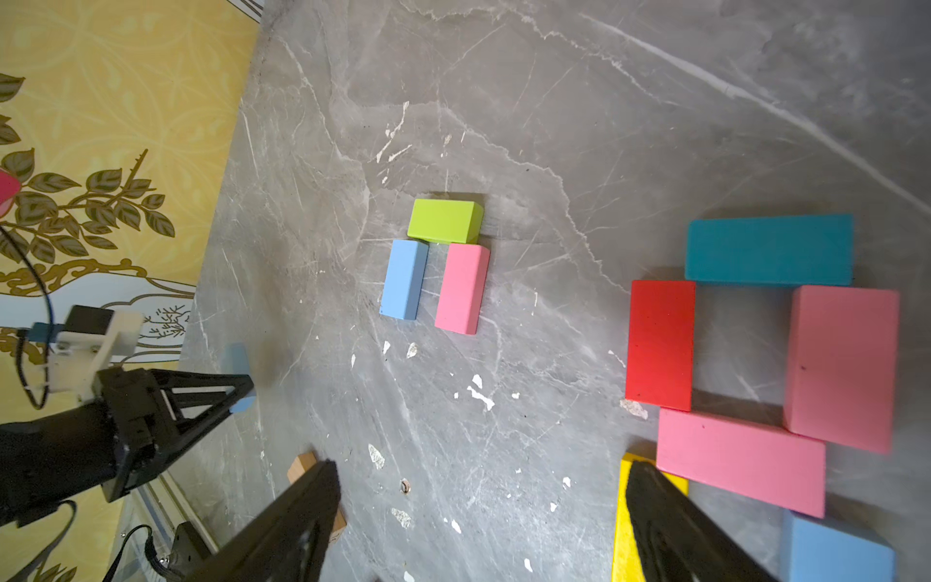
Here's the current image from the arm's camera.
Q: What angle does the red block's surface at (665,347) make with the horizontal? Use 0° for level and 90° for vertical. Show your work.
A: Normal (right, down, forward): [-0.55, -0.13, -0.83]
Up: [-0.52, -0.14, -0.84]
Result: 2 deg
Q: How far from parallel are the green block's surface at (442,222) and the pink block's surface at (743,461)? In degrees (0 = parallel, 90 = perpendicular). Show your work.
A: Normal (right, down, forward): [-0.53, -0.12, -0.84]
Other normal: [-0.54, -0.11, -0.84]
Result: 1 deg
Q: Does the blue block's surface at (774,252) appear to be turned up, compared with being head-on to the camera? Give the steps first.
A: Normal (right, down, forward): [-0.53, -0.14, -0.84]
Result: Yes
